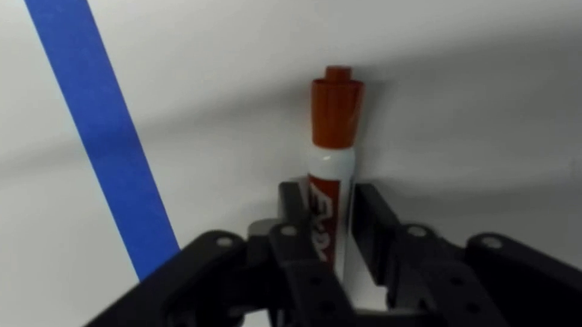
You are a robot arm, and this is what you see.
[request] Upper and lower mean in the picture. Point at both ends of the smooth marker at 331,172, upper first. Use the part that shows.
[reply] 337,66 and 326,279
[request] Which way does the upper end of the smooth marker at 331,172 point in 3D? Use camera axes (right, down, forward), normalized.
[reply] (0.02, -0.94, -0.35)
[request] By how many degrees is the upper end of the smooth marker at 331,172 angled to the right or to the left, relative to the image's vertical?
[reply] Right by 3 degrees.
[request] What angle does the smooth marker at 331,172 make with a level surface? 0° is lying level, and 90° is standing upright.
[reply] 2 degrees.
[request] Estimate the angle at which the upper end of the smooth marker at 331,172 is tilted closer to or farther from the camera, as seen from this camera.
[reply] Closer by 23 degrees.
